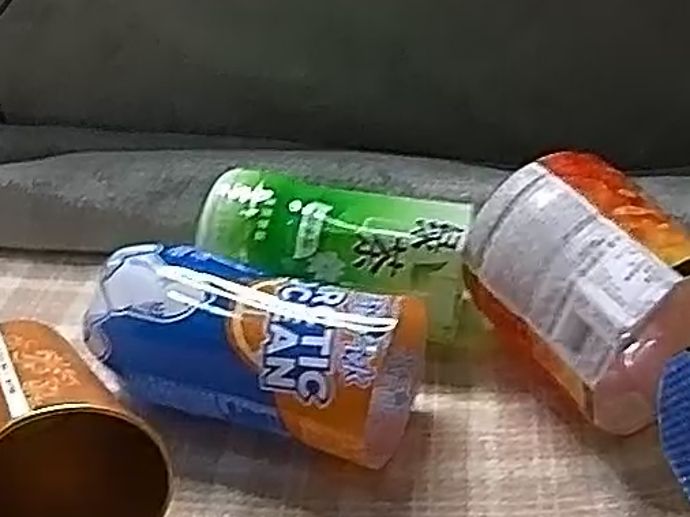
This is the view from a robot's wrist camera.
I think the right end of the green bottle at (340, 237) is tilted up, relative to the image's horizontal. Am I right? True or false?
false
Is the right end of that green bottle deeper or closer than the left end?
closer
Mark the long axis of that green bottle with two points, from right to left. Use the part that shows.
(478, 267) and (202, 205)
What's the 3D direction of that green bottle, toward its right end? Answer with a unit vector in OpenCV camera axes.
(0.96, 0.22, -0.19)
